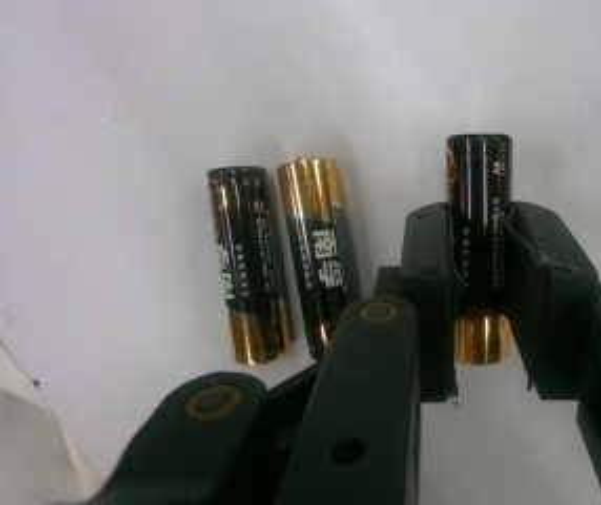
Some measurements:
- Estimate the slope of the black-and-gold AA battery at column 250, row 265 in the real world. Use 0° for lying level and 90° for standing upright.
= 1 degree
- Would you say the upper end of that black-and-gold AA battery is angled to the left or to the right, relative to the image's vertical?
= left
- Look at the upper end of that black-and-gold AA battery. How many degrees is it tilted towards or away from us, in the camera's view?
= 6 degrees towards
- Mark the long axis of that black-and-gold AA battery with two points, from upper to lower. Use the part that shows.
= column 236, row 168 and column 265, row 362
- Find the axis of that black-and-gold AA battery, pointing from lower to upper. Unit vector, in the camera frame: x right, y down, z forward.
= x=-0.13, y=-0.99, z=-0.09
